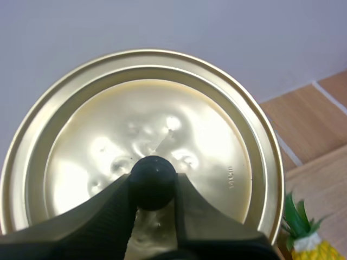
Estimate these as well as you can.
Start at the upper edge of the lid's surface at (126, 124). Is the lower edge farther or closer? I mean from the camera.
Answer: closer
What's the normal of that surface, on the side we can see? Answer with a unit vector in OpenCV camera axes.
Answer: (0.01, -0.21, -0.98)
